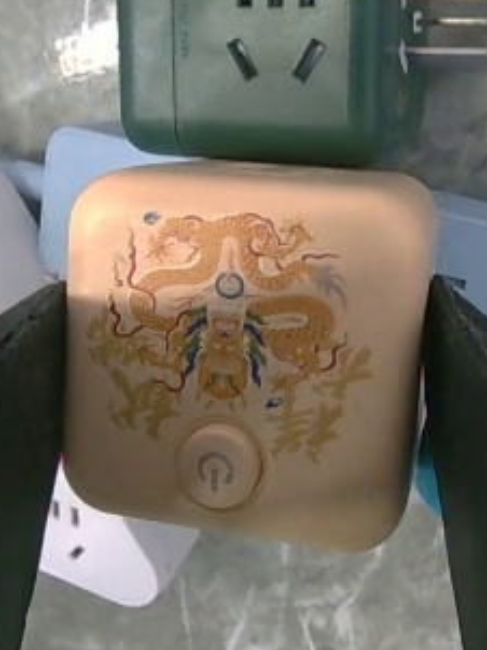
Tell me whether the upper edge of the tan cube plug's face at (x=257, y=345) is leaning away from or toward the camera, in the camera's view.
Toward the camera.
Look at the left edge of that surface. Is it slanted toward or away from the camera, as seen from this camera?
Away from the camera.
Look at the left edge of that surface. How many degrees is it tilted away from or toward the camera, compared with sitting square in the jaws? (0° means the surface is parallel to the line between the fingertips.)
7° away from the camera.
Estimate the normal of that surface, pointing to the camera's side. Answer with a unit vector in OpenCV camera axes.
[-0.17, 0.19, -0.97]
